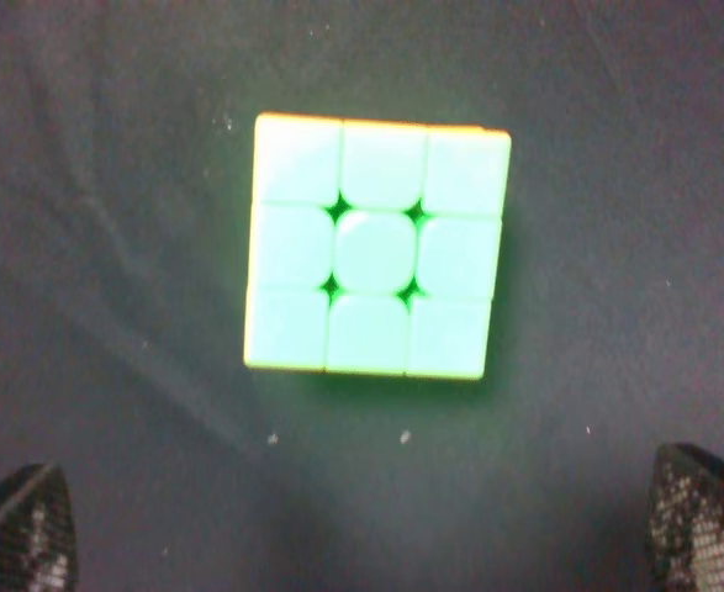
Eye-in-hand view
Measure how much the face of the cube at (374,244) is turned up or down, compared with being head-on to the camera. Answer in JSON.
{"direction": "down", "degrees": 7}

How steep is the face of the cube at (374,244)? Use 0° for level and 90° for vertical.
1 degree

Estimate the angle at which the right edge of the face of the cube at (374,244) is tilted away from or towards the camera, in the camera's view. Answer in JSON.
{"direction": "away", "degrees": 7}

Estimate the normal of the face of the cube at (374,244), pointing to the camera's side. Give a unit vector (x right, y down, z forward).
(0.11, 0.19, -0.98)

